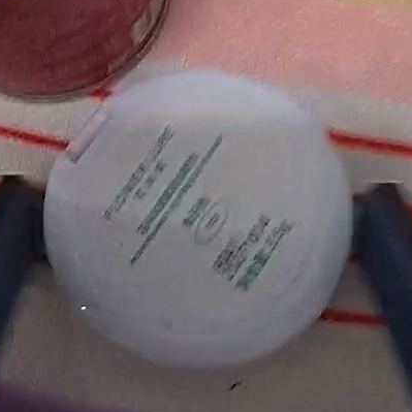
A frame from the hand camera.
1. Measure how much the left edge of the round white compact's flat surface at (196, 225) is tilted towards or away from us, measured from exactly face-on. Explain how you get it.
Normal (right, down, forward): (0.00, -0.10, -1.00)
Result: Away by 1°.
